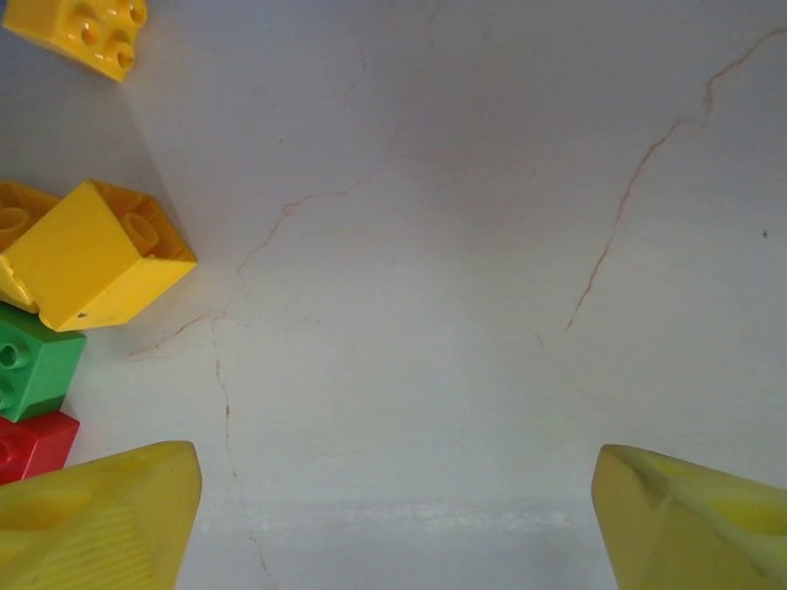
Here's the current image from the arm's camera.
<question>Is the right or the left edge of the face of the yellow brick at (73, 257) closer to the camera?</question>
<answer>the right edge</answer>
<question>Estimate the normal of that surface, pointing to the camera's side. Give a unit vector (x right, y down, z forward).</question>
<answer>[-0.13, 0.03, -0.99]</answer>
